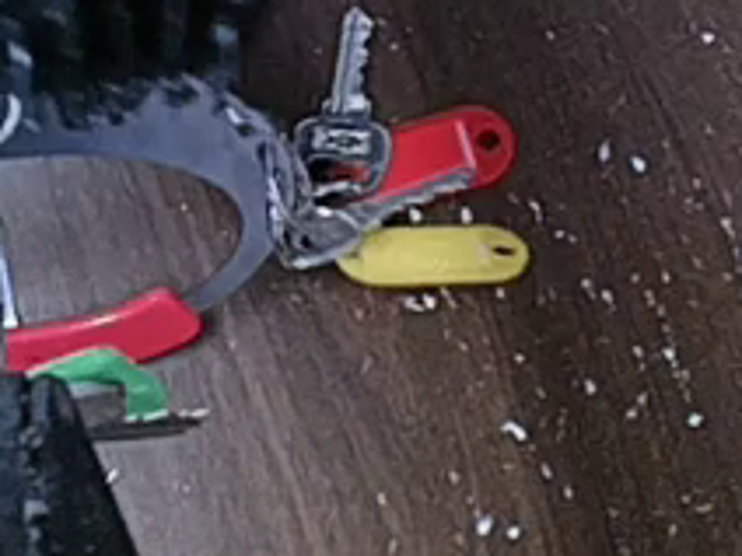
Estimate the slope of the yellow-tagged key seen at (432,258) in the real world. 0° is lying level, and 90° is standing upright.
4 degrees

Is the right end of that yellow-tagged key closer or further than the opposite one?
further

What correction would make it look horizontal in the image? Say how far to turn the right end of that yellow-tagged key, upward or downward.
turn it down by 2 degrees

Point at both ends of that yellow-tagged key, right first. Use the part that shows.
(526,254) and (337,260)

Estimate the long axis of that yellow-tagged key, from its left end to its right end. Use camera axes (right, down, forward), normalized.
(0.99, 0.00, 0.13)

